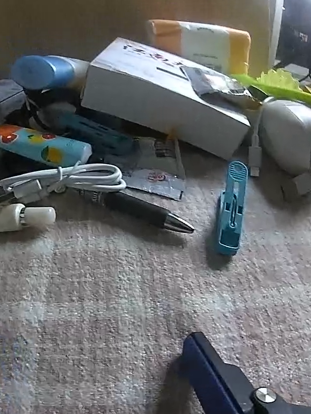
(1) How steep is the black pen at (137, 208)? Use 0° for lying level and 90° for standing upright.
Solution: 1 deg
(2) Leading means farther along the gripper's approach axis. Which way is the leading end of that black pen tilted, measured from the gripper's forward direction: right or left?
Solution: left
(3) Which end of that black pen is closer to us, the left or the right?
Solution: right
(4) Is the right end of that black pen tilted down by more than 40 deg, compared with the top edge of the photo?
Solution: no
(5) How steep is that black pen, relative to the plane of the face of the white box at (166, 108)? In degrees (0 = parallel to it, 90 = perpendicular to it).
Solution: 17 deg
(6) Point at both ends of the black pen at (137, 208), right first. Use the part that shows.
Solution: (194, 230) and (78, 189)
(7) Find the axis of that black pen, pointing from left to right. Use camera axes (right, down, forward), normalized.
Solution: [0.92, 0.32, -0.22]
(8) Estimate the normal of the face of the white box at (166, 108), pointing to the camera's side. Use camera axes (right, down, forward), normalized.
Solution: [-0.09, 0.63, -0.77]
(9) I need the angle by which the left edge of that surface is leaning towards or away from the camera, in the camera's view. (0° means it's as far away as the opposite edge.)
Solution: 2 deg away
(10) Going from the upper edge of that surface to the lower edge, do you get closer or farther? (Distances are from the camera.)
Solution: farther
